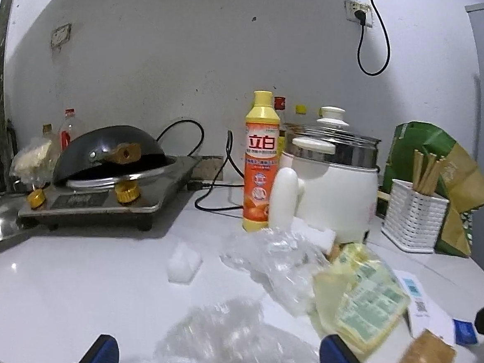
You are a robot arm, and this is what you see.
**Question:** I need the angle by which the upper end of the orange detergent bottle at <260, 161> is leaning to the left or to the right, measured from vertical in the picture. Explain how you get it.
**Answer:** Ends: upper <266, 91>; lower <253, 231>
Result: right by 5 degrees

